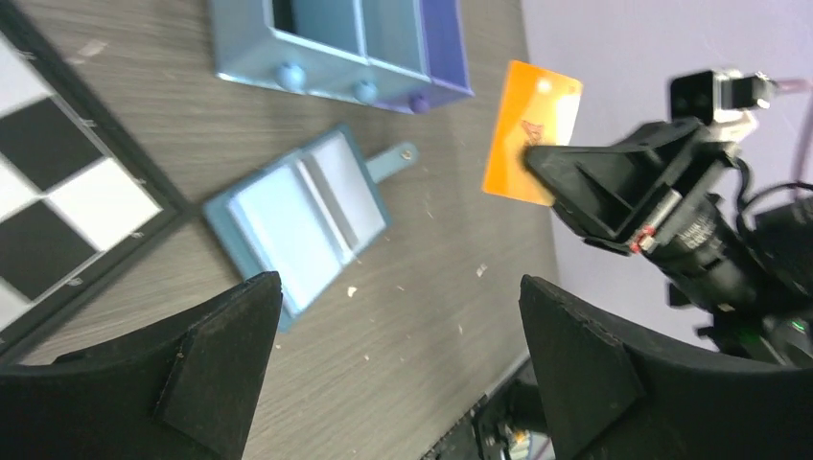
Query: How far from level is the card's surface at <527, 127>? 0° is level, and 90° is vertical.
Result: 44 degrees
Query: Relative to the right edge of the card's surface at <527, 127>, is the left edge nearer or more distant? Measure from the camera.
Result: nearer
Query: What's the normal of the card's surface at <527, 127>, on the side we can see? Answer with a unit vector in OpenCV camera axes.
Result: (0.15, 0.12, -0.98)
